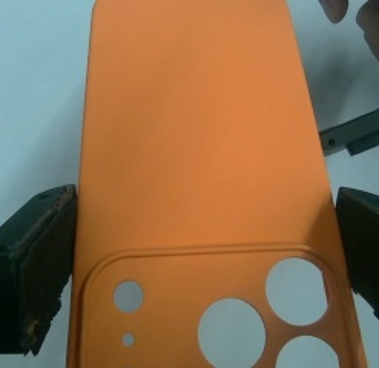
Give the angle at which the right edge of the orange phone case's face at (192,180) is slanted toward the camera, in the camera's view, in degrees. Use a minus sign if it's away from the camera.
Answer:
-4
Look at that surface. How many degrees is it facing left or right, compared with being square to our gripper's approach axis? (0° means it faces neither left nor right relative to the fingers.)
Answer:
Right by 1°.
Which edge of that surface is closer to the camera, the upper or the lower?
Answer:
Lower.
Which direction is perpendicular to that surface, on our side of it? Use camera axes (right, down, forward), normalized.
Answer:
(0.05, -0.35, -0.94)
